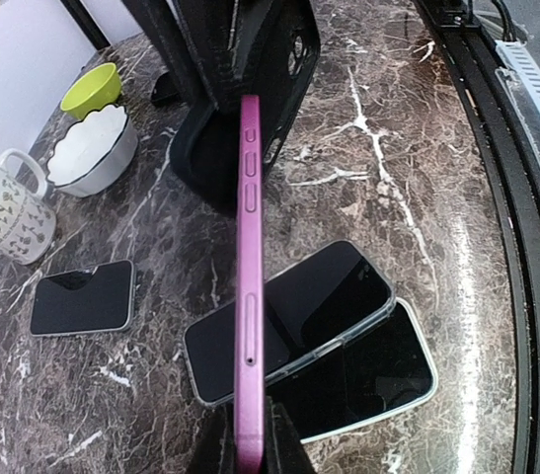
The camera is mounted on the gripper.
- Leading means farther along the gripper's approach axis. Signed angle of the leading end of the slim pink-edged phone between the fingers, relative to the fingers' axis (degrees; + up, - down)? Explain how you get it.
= Ends: upper (250, 96); lower (247, 473)
Axis, lower to upper (right, down, forward): [-0.02, -0.87, 0.50]
Fingers: [-0.07, -0.40, 0.91]
Result: 37
